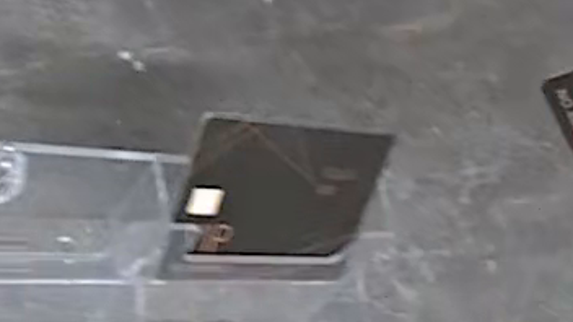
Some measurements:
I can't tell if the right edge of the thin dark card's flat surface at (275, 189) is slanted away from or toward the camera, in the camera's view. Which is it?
away

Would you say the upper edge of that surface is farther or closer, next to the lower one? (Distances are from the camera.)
closer

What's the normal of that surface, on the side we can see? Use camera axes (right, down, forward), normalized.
x=0.60, y=0.40, z=-0.69

